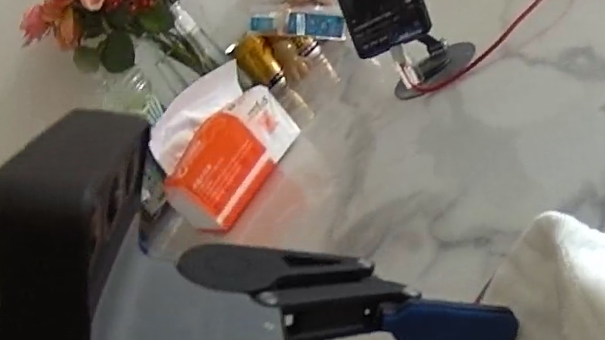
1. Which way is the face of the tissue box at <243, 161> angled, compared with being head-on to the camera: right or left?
right
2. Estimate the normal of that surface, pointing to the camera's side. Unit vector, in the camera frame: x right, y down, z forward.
[0.49, -0.06, -0.87]
